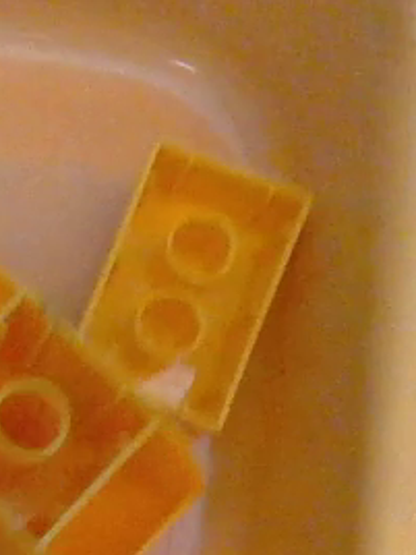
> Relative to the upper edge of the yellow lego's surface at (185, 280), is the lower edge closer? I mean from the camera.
yep
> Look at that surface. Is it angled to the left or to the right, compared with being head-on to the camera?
right
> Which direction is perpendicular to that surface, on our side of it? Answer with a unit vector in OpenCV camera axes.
x=0.16, y=-0.36, z=-0.92
